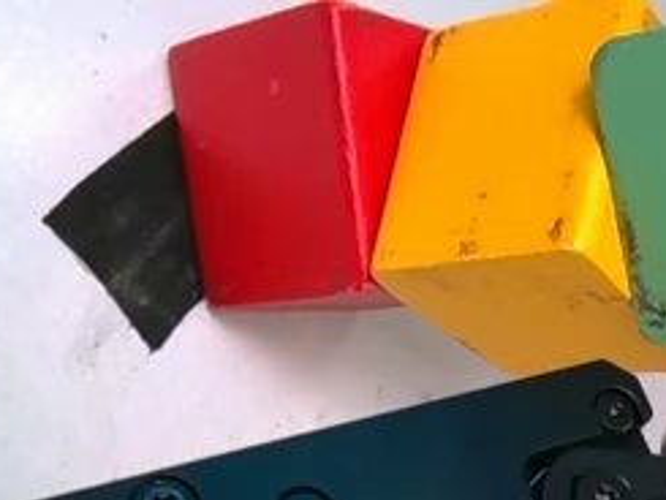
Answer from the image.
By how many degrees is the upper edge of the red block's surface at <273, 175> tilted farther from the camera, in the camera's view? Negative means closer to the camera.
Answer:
3
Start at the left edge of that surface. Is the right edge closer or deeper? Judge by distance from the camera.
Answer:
Closer
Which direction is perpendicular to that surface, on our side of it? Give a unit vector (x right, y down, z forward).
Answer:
[-0.74, 0.00, -0.67]
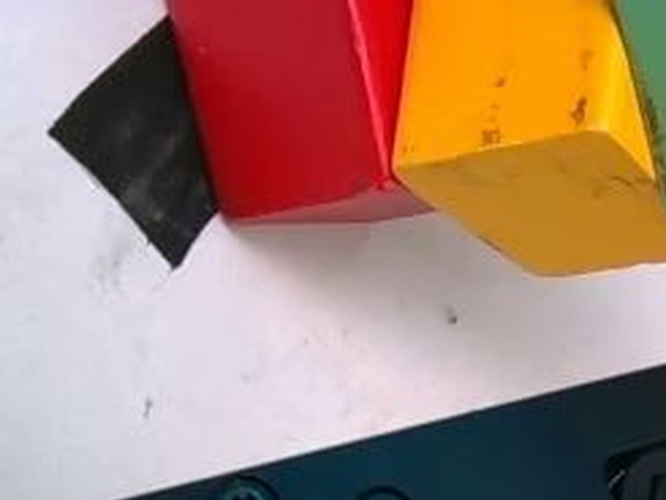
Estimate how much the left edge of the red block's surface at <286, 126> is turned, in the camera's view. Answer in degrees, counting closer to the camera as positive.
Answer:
-48
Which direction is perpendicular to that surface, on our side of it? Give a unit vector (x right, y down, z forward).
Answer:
[-0.73, 0.09, -0.68]
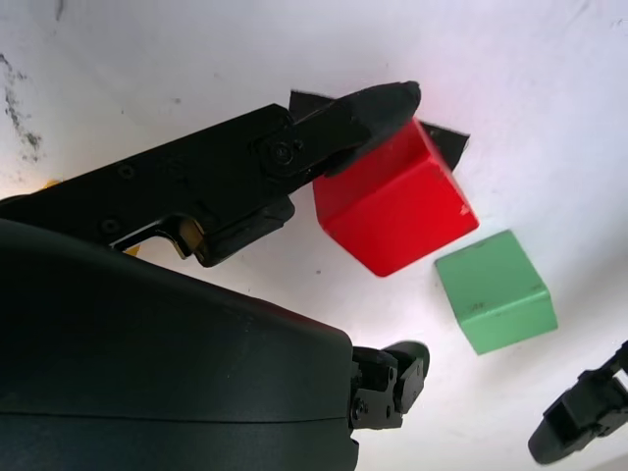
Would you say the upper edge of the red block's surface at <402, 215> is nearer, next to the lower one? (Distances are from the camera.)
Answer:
Yes
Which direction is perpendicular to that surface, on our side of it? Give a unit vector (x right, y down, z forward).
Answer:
[0.06, 0.71, -0.71]
